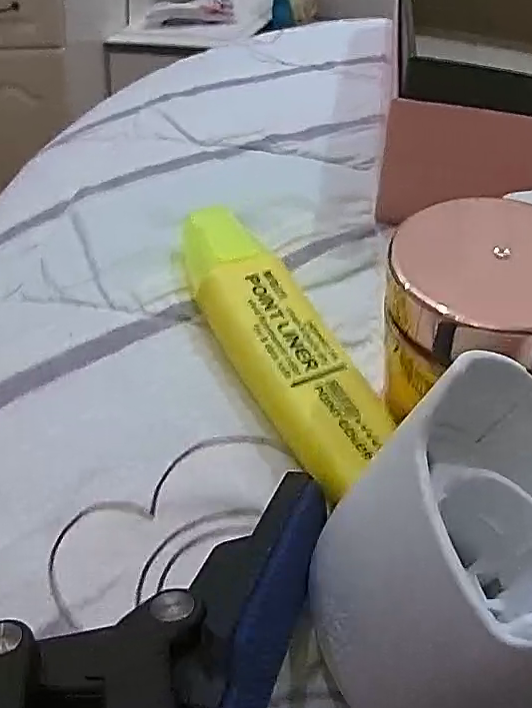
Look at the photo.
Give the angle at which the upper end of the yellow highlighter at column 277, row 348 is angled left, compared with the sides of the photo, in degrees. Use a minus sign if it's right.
33
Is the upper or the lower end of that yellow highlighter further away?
the upper end
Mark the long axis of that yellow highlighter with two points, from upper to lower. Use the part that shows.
column 193, row 213 and column 368, row 478
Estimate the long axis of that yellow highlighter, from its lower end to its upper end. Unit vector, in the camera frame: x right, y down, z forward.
x=-0.43, y=-0.66, z=0.61
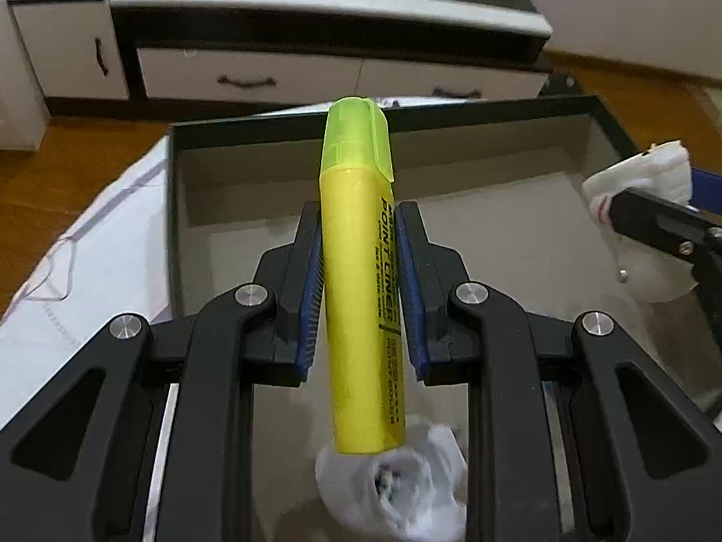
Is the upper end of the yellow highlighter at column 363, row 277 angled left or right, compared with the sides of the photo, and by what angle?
left by 3 degrees
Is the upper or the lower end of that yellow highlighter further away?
the upper end
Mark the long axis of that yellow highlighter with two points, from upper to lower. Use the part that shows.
column 355, row 96 and column 371, row 454
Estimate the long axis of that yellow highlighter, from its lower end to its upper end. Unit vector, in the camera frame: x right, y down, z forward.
x=-0.04, y=-0.99, z=0.14
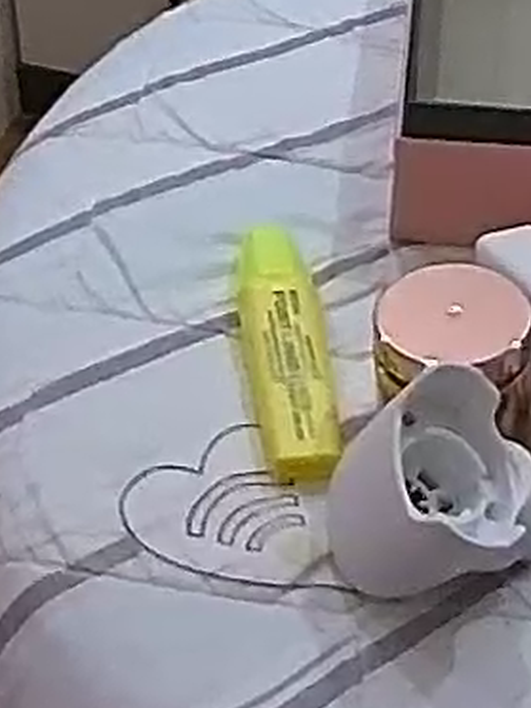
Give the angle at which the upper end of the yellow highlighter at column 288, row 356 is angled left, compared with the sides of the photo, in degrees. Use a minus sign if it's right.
11
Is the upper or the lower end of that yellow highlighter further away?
the upper end
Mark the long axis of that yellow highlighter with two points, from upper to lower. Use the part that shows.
column 263, row 224 and column 314, row 487
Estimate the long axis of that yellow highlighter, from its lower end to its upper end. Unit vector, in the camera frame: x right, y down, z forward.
x=-0.12, y=-0.77, z=0.62
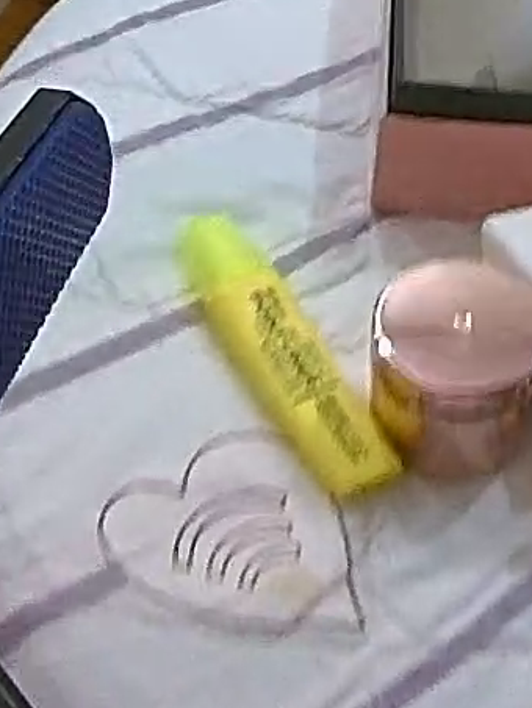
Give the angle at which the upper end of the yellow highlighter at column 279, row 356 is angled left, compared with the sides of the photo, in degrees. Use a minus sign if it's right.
33
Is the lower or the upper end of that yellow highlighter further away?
the upper end
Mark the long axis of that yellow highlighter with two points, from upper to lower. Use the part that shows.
column 193, row 216 and column 373, row 491
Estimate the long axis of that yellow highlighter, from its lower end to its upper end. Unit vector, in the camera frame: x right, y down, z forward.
x=-0.45, y=-0.77, z=0.46
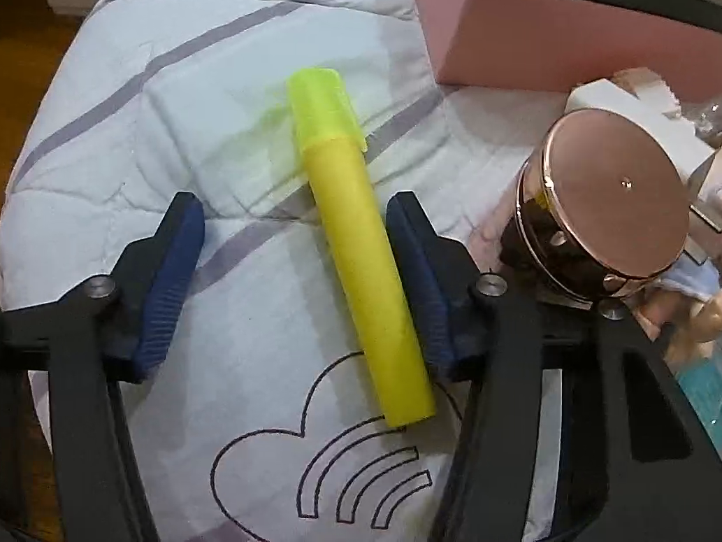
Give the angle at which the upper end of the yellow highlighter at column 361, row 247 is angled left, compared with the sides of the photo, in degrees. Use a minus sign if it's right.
16
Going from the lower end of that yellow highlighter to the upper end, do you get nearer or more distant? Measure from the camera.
more distant
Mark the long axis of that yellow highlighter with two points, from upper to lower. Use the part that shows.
column 308, row 67 and column 410, row 423
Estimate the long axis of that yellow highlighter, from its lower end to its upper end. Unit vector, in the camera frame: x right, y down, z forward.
x=-0.27, y=-0.95, z=0.16
